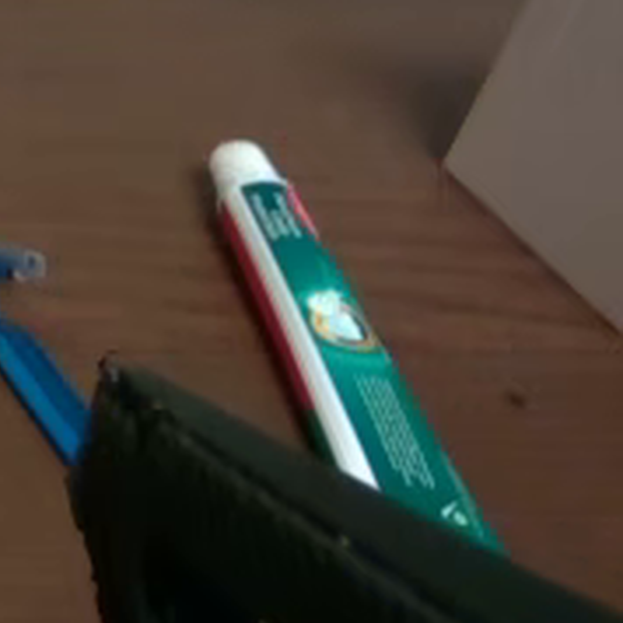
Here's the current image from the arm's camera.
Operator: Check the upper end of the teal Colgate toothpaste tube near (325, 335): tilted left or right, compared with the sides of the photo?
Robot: Left.
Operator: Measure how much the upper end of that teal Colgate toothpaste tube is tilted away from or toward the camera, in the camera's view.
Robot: 36 degrees away.
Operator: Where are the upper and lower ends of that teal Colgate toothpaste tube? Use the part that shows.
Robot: (220, 145) and (449, 557)
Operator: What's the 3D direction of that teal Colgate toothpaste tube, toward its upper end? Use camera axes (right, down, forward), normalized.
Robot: (-0.31, -0.75, 0.58)
